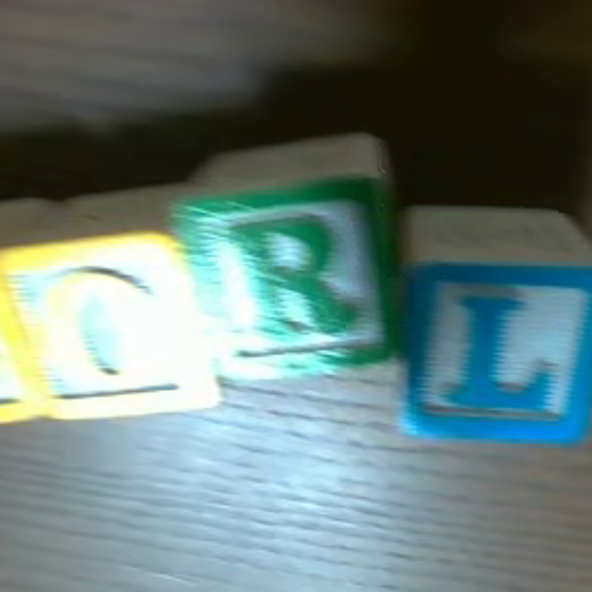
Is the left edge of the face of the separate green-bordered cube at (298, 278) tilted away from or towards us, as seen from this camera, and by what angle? 5° away
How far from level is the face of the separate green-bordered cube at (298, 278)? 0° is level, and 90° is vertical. 1°
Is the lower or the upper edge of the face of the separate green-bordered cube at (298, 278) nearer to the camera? upper
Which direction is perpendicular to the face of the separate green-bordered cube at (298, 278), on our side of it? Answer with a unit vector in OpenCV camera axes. [-0.09, 0.35, -0.93]
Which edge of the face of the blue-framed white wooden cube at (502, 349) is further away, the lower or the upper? lower
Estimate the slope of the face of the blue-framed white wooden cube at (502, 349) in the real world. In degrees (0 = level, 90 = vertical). 1°
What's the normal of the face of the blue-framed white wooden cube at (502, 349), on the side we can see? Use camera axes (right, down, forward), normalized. [-0.11, 0.35, -0.93]
